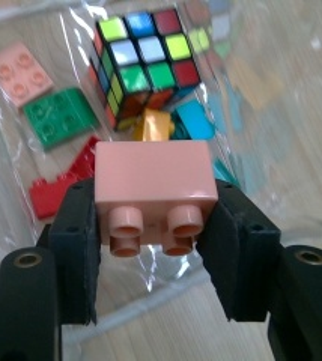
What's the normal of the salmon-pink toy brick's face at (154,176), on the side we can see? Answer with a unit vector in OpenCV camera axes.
(0.12, -0.51, -0.85)
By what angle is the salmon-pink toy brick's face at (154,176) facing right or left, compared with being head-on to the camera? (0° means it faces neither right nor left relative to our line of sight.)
Right by 7 deg.
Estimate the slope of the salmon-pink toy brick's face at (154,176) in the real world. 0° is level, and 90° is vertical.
22 deg.
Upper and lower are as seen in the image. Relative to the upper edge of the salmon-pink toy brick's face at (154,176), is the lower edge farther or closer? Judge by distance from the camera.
Closer.
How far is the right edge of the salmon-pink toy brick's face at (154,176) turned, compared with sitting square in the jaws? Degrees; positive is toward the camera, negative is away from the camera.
-1
